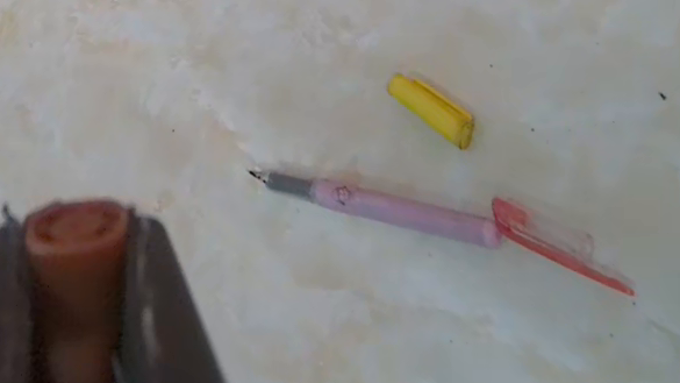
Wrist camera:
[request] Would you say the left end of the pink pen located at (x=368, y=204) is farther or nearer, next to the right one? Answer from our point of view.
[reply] Farther
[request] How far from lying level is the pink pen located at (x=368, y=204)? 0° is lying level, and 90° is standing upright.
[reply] 2 deg
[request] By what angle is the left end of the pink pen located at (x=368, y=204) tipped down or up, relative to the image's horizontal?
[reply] 14 deg up
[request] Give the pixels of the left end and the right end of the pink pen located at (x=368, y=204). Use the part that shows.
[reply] (x=249, y=175) and (x=501, y=236)
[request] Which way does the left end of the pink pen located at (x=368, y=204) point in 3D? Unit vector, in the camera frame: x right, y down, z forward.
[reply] x=-0.86, y=-0.13, z=0.50
